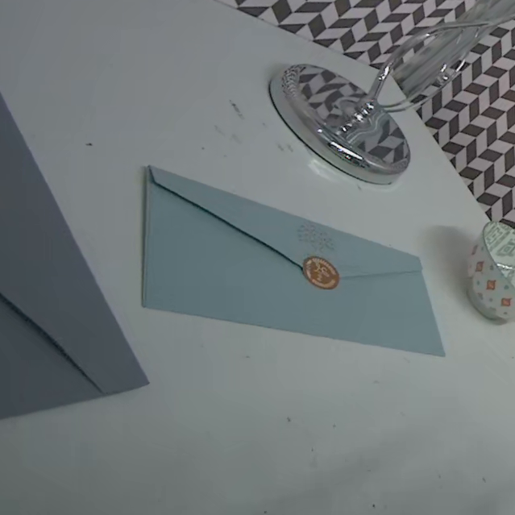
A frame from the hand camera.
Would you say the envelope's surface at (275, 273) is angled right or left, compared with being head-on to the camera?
right

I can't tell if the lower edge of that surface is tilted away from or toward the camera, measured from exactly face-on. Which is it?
toward

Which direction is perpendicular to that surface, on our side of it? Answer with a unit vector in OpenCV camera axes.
[0.57, -0.58, -0.58]

